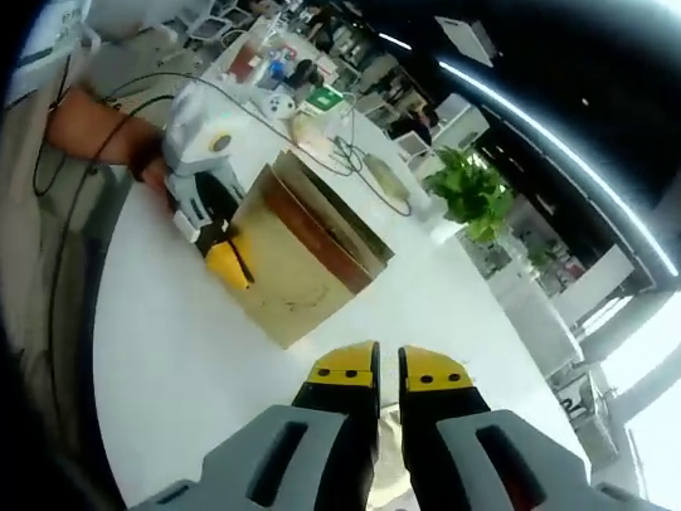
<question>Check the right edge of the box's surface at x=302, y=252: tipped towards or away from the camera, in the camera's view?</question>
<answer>Towards the camera</answer>
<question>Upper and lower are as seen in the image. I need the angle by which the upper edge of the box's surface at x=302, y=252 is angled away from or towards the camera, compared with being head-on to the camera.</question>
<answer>Towards the camera by 27 degrees</answer>
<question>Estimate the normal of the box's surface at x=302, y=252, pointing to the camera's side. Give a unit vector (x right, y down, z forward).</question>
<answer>x=-0.38, y=0.40, z=-0.83</answer>
